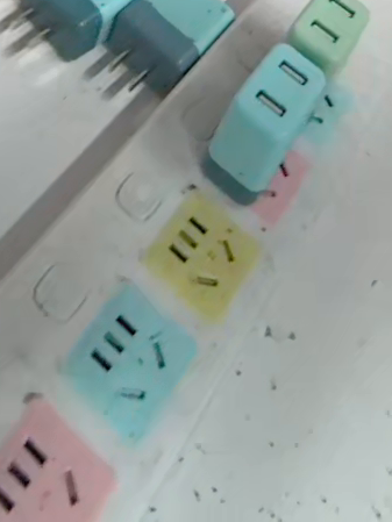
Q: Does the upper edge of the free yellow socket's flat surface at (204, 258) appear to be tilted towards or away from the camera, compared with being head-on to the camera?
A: away
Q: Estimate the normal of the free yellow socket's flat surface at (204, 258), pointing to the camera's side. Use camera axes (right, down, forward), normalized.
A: x=0.24, y=-0.40, z=-0.88
